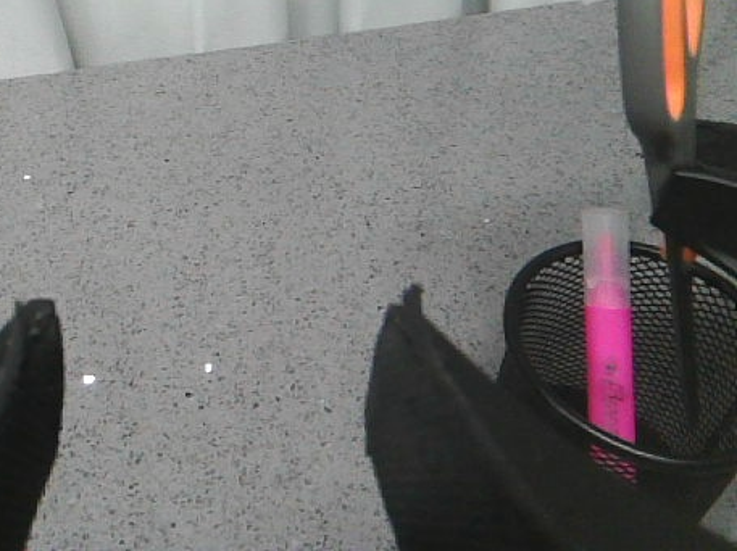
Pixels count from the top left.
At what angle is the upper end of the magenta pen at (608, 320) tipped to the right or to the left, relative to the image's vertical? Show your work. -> Ends: upper (606, 208); lower (611, 439)
Result: Left by 1°
